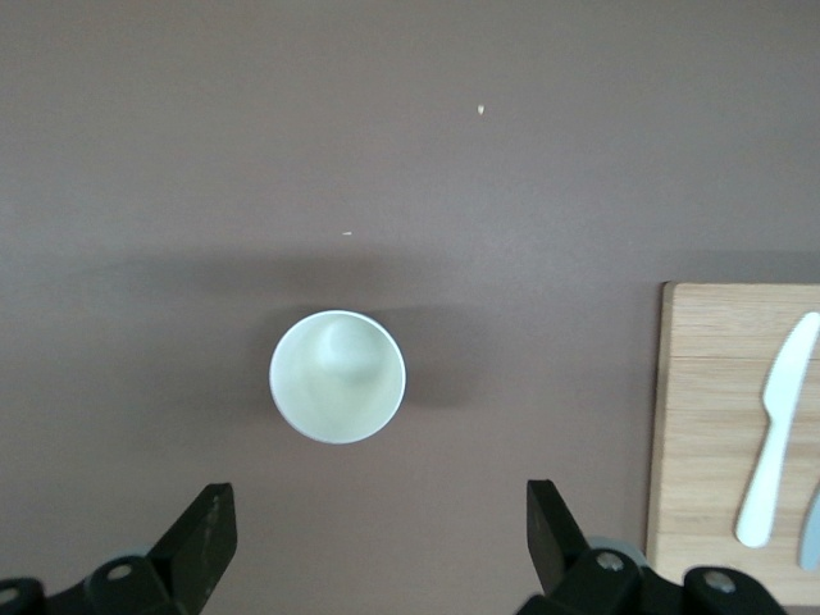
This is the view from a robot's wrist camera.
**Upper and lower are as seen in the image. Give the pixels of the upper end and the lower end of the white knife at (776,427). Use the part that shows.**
(800,309) and (752,548)

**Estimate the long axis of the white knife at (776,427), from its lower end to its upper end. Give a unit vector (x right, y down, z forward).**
x=0.14, y=-0.99, z=-0.07

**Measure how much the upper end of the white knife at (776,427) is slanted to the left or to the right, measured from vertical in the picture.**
Right by 12 degrees

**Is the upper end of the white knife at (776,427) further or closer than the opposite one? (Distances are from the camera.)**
Closer

